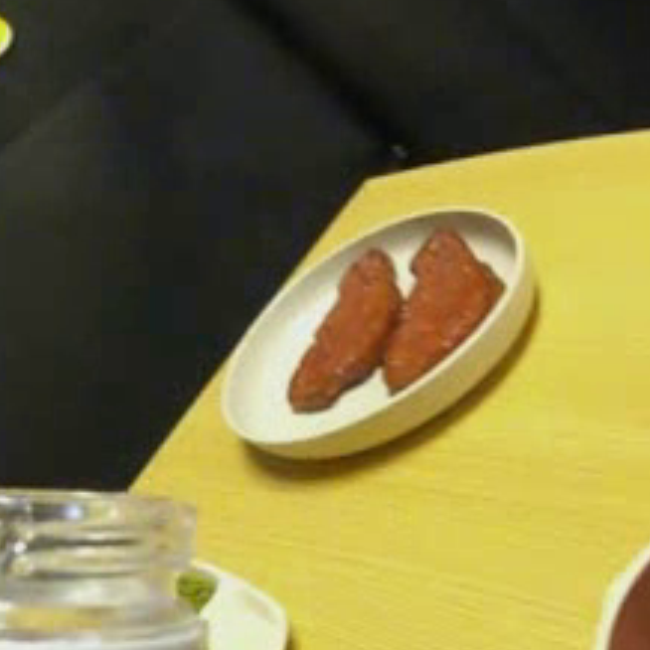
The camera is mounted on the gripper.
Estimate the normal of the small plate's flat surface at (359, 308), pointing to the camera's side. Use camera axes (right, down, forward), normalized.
(-0.54, -0.68, -0.50)
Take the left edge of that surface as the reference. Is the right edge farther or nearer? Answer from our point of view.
nearer
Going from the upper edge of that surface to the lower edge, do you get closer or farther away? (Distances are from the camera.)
closer
